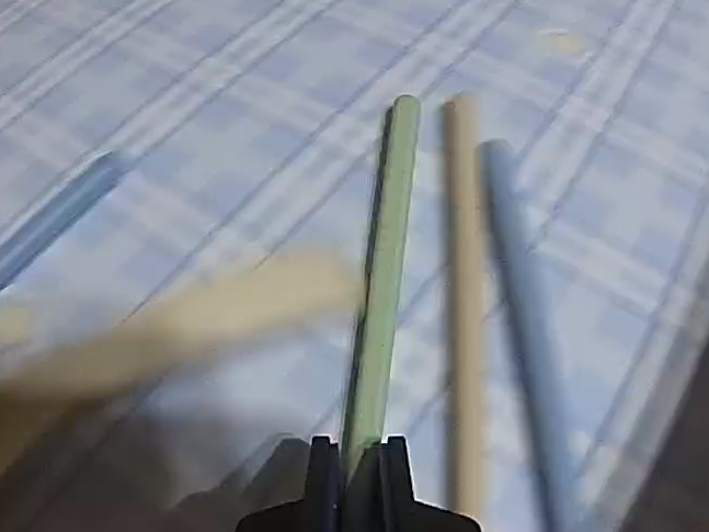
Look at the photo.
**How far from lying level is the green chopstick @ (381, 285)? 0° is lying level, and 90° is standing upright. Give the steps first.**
Ends: upper (404, 95); lower (356, 475)
Axis, lower to upper (right, down, forward): x=0.13, y=-0.81, z=0.58
Up: x=0.01, y=-0.57, z=-0.82
Result: 0 deg

